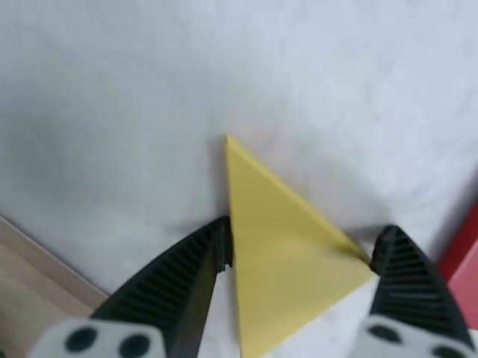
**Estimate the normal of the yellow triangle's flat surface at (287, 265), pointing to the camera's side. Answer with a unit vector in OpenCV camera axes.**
(-0.06, 0.42, -0.91)

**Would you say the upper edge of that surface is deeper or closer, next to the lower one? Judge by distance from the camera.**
Closer

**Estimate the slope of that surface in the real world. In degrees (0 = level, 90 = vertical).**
0 deg

